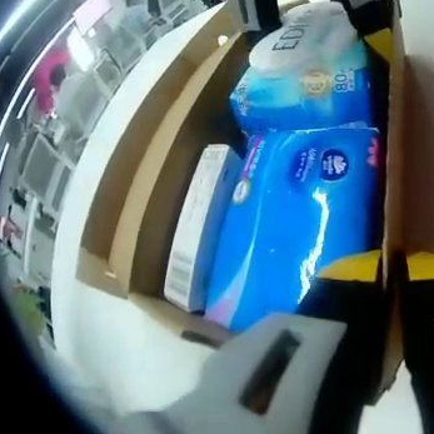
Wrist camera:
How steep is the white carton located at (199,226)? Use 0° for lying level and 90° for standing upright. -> 0 deg
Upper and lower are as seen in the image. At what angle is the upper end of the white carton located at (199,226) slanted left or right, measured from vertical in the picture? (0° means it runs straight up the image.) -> right by 15 deg
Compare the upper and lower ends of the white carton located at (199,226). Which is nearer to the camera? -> lower
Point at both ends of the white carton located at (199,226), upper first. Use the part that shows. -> (227,146) and (182,309)
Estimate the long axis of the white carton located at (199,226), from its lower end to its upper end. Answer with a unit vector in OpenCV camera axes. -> [0.32, -0.93, 0.19]
